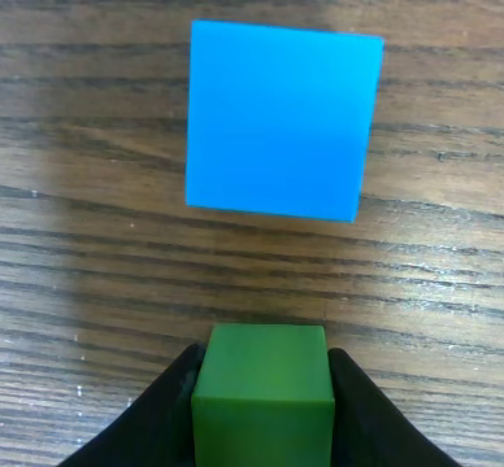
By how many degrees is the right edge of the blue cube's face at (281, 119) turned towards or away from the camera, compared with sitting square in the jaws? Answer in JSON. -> {"direction": "towards", "degrees": 4}
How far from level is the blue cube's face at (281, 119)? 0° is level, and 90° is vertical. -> 3 degrees.
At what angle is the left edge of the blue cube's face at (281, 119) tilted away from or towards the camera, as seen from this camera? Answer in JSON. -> {"direction": "away", "degrees": 3}
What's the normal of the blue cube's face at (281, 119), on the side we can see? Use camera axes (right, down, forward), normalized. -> [-0.11, 0.27, -0.95]
